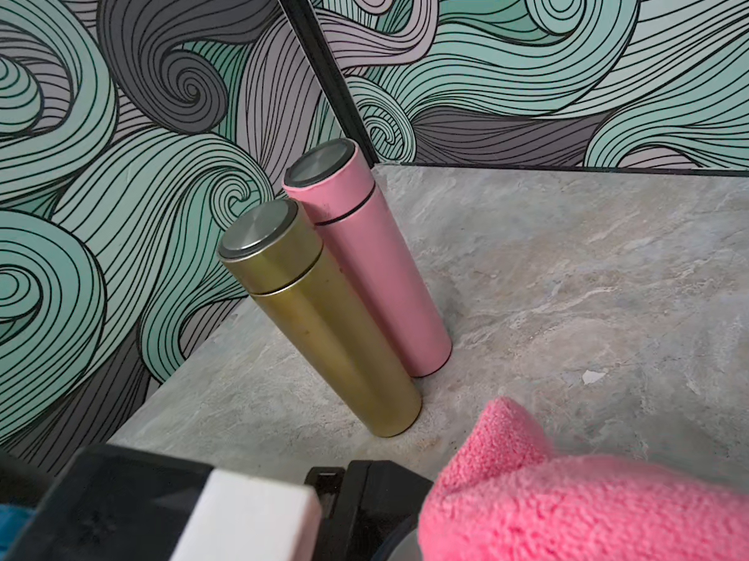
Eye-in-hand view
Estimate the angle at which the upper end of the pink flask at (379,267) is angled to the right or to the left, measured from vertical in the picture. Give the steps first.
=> Ends: upper (309,150); lower (439,368)
Result: 31 degrees to the left
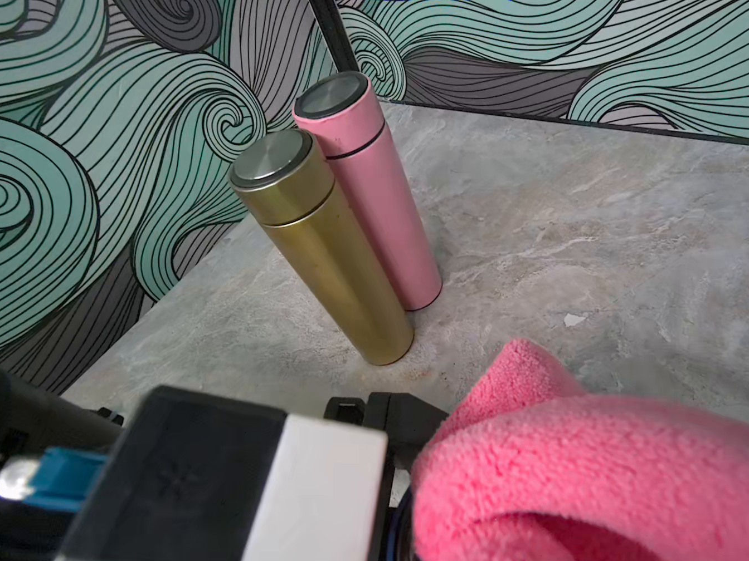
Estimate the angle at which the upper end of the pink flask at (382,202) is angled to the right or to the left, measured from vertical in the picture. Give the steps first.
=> Ends: upper (326,77); lower (428,304)
Result: 24 degrees to the left
